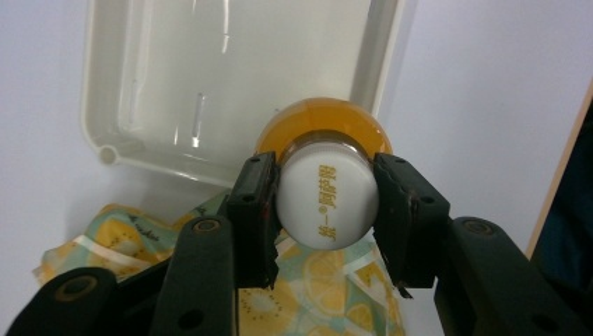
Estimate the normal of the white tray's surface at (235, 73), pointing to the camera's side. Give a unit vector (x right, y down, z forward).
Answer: [-0.05, 0.18, -0.98]
